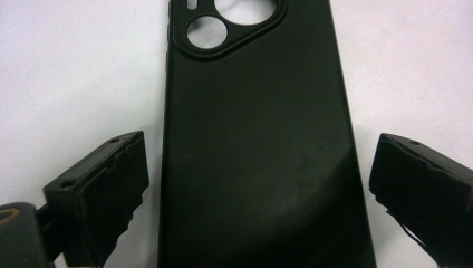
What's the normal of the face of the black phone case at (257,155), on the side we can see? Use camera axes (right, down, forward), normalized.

x=0.03, y=-0.25, z=-0.97

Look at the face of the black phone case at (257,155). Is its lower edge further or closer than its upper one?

Closer.

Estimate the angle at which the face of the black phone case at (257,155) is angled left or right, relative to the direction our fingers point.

2° right.

